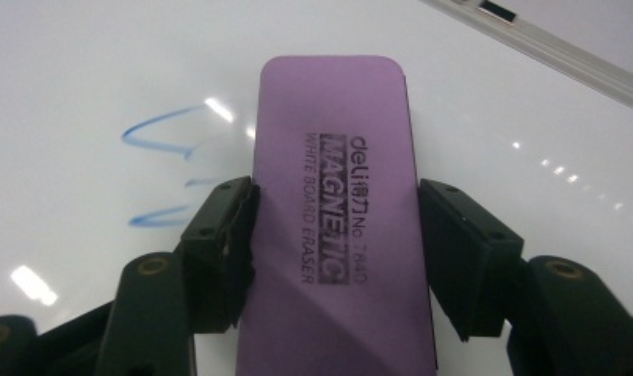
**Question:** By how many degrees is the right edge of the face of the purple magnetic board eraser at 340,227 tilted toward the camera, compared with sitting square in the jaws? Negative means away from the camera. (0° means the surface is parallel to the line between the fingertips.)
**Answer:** 3

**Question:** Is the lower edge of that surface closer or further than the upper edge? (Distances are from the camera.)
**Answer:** Closer

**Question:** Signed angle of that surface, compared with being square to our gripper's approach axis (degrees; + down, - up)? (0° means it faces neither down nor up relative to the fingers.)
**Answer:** -37

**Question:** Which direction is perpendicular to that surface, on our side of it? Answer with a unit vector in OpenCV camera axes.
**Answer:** x=0.00, y=-0.33, z=-0.94

